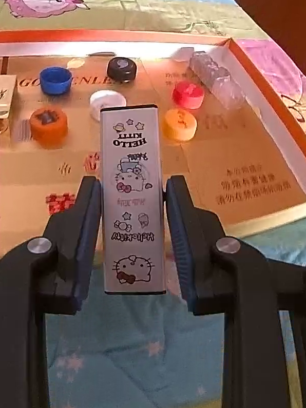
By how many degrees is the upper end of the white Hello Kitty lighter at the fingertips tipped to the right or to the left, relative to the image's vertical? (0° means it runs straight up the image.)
0°

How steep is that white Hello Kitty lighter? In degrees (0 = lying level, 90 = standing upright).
26°

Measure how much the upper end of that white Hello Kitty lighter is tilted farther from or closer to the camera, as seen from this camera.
5° farther from the camera

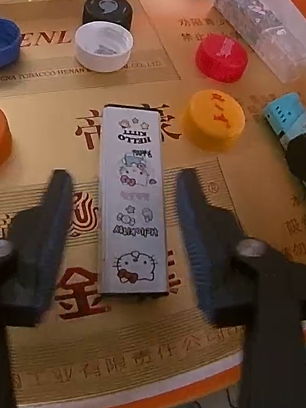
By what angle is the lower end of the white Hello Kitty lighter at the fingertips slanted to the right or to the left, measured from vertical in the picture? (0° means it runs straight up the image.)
1° to the right

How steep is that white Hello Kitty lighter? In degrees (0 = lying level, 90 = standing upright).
8°

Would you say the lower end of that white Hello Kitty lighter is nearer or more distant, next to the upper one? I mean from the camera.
nearer

